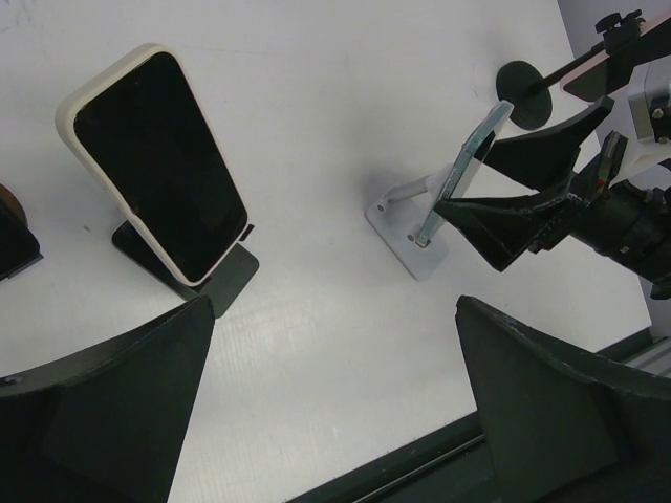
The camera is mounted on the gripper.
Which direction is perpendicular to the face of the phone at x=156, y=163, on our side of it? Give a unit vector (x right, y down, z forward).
[0.86, 0.34, -0.39]
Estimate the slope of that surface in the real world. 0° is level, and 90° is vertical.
49°.
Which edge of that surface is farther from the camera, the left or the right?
Right.
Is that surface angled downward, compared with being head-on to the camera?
Yes.
